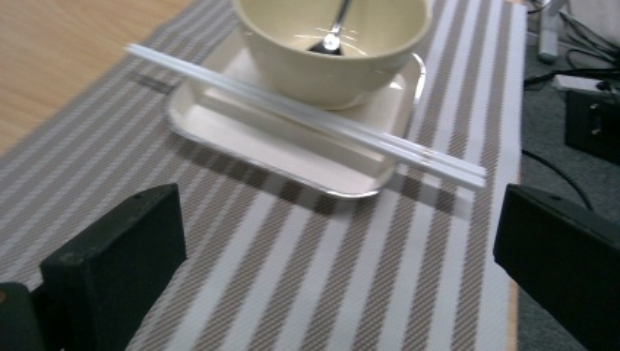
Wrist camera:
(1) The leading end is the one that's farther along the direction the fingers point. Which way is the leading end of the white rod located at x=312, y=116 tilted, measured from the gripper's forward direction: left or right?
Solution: Left
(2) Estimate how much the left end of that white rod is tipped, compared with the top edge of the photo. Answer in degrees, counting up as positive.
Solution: 21
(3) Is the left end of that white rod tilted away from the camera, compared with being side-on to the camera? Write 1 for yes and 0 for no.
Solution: 1
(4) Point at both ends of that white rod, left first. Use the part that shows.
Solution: x=128, y=46 and x=485, y=182
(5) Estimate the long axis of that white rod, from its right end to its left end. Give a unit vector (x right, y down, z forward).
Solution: x=-0.91, y=-0.38, z=0.16
